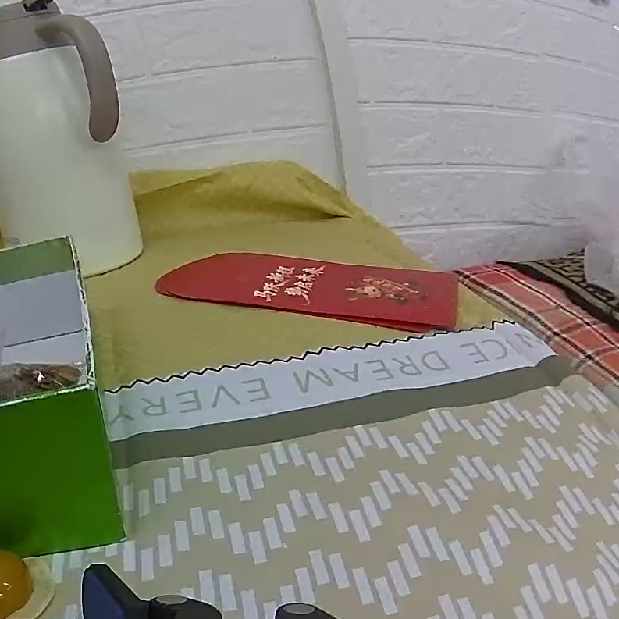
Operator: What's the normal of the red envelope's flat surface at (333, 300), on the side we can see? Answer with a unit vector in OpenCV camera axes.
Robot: (-0.04, -0.91, -0.40)
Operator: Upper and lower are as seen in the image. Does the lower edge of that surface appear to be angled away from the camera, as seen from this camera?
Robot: Nope.
